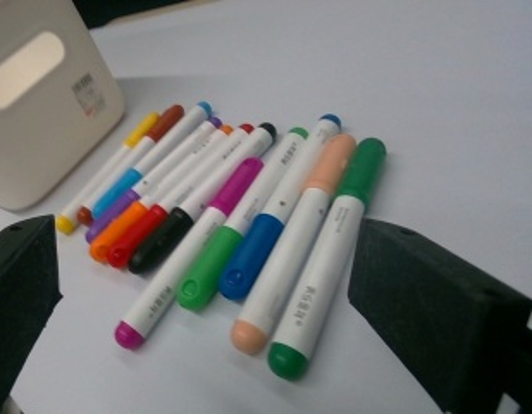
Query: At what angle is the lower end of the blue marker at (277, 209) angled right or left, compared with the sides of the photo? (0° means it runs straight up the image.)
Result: 30 deg left
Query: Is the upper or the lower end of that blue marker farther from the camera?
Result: upper
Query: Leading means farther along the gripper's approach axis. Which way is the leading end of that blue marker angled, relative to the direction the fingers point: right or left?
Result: right
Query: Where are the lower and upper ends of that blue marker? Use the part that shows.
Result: (225, 296) and (332, 115)
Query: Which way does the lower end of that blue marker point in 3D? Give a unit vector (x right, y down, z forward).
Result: [-0.42, 0.70, -0.58]
